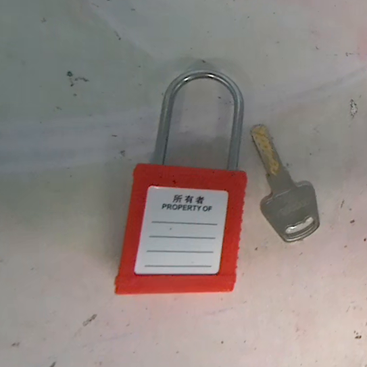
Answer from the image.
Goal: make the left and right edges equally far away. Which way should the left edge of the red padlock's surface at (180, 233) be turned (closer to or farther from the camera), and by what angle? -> Turn it closer to the camera by 5 degrees.
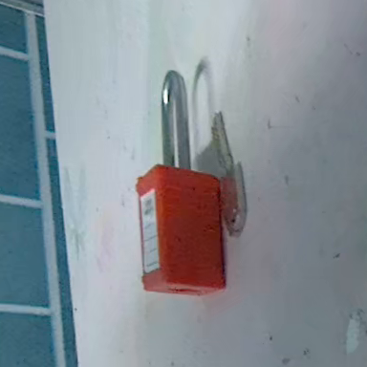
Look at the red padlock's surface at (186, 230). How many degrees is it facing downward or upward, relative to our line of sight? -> Up by 8 degrees.
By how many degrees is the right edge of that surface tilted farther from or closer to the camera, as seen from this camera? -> Farther by 8 degrees.
